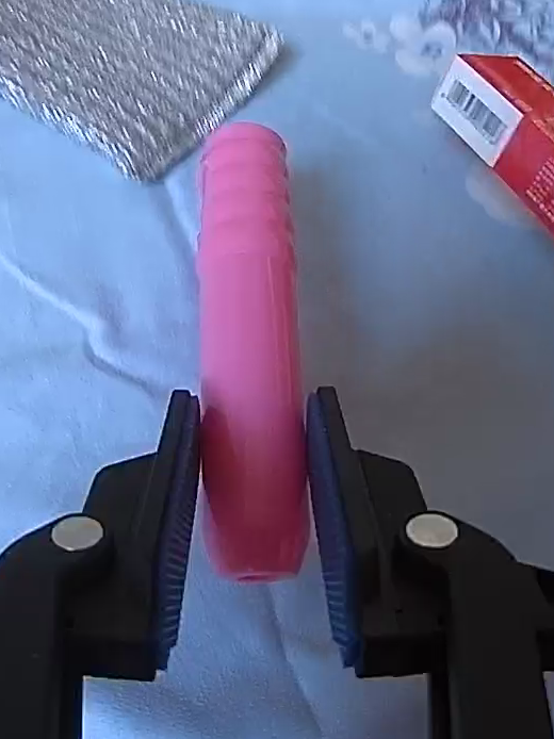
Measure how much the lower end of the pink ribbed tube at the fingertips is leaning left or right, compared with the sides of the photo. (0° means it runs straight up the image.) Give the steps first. Ends: lower column 258, row 582; upper column 242, row 121
Result: 2° right
